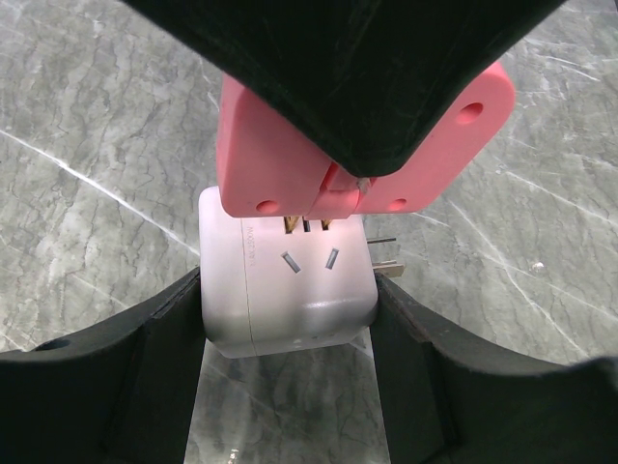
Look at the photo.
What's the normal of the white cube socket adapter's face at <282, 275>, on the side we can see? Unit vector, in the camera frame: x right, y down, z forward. (0.08, -0.40, -0.91)
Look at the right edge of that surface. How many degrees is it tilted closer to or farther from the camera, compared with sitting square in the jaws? Farther from the camera by 5 deg.
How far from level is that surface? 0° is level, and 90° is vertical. 4 deg.
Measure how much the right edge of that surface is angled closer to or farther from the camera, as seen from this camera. Farther from the camera by 1 deg.
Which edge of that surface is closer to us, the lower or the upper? The lower edge.
